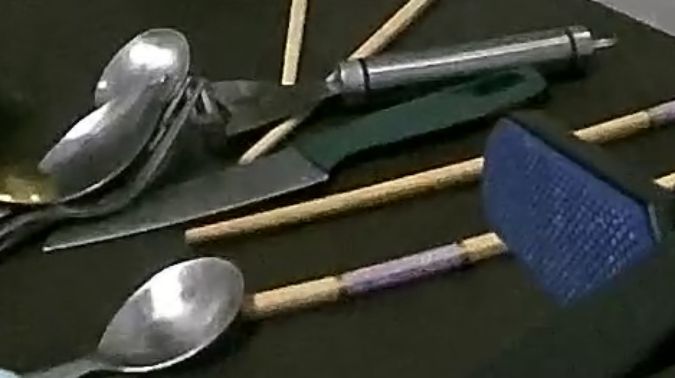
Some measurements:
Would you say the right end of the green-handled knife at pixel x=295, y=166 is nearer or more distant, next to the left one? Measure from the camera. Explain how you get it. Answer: Ends: right x=540, y=71; left x=44, y=247
Axis, left to right (right, down, forward): x=0.87, y=-0.32, z=0.37
Result: more distant
